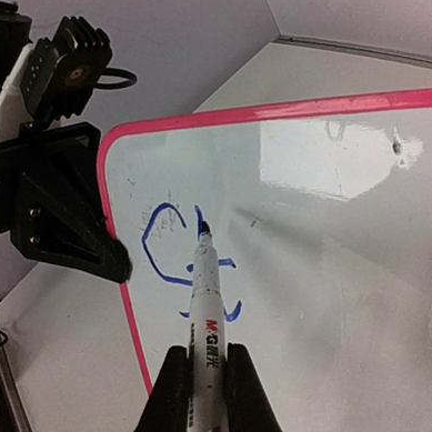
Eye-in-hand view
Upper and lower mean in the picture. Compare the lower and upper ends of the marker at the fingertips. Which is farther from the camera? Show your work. Ends: upper (206,221); lower (206,431)
Axis, lower to upper (right, down, forward): [-0.02, -0.57, 0.82]
Result: Upper
